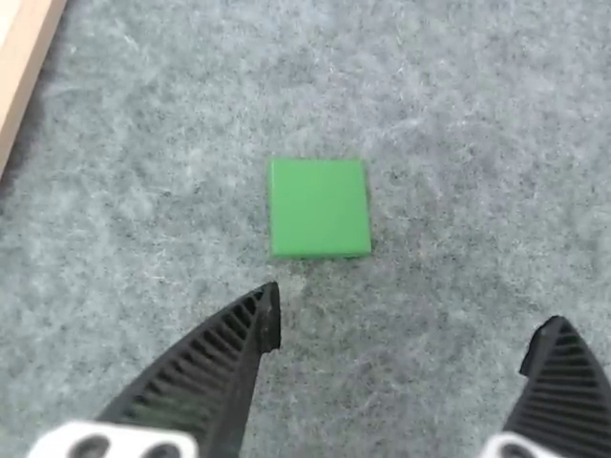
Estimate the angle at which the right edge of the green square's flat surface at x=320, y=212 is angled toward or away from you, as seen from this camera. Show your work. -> Normal (right, down, forward): [0.17, -0.24, -0.96]
Result: Away from me by 12 deg.
